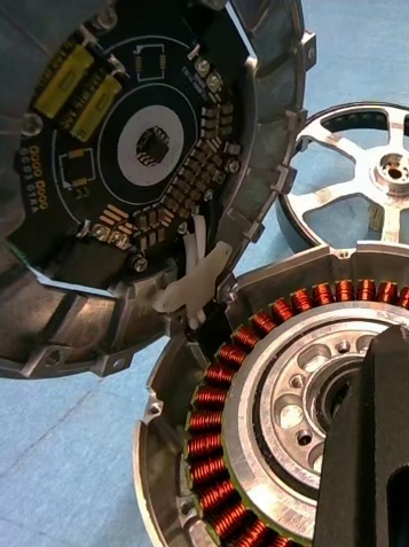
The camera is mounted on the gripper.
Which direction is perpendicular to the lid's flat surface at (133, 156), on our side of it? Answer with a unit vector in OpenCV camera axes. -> x=0.74, y=0.42, z=-0.52
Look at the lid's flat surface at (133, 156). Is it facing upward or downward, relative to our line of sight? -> Down.
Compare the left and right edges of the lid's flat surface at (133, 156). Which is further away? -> Right.
